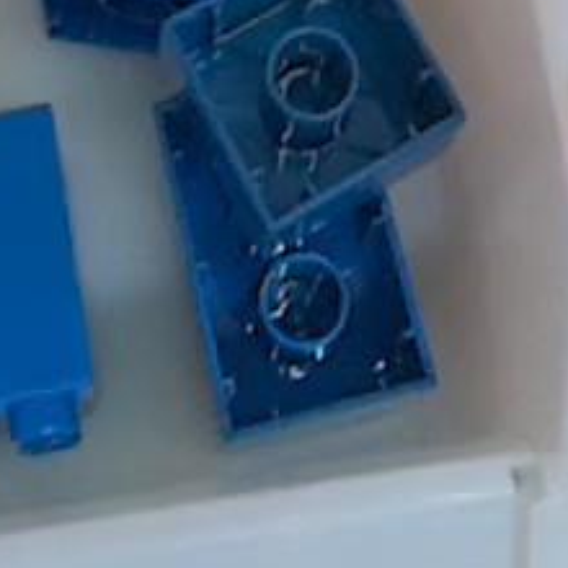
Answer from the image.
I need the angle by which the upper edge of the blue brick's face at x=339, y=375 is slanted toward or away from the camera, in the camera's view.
Away by 8°

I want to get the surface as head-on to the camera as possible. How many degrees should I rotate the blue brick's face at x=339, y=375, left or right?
Turn it right by 1°

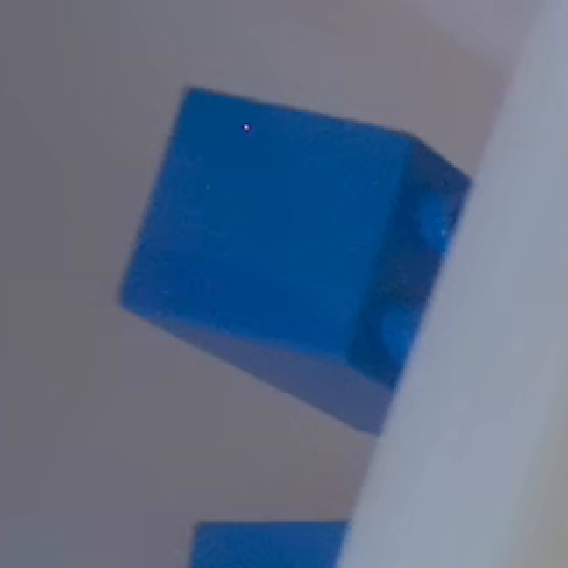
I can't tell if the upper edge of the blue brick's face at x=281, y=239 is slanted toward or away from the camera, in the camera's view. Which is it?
Away

